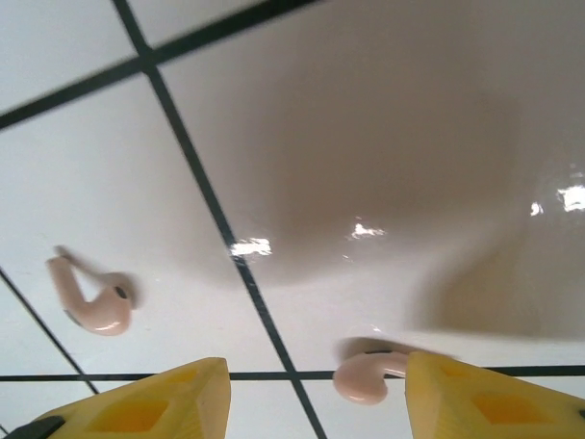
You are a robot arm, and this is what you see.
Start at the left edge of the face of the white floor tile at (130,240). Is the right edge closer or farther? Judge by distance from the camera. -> Closer.
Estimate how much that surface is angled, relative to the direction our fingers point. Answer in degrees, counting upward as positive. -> -4
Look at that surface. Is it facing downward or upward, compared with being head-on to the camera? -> Down.
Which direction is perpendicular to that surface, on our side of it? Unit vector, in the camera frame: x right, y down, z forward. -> [-0.29, 0.47, -0.84]
